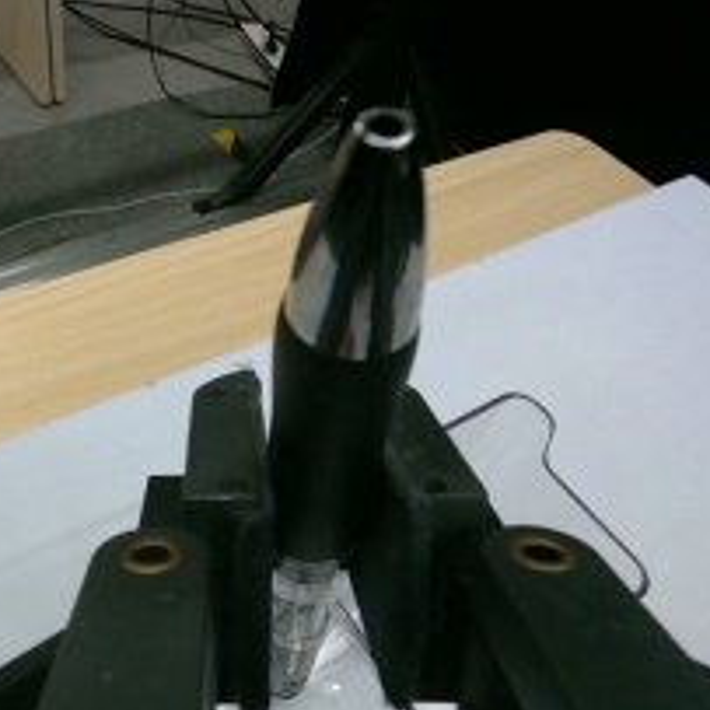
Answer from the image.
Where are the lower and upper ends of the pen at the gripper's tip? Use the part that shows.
(288, 698) and (389, 108)
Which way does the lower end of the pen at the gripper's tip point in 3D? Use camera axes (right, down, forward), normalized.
(-0.13, 0.77, 0.63)
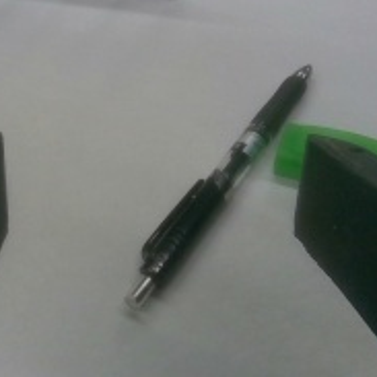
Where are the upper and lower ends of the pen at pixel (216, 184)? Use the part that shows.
(311, 67) and (123, 297)
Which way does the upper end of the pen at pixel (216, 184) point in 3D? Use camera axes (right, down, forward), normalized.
(0.56, -0.66, 0.50)
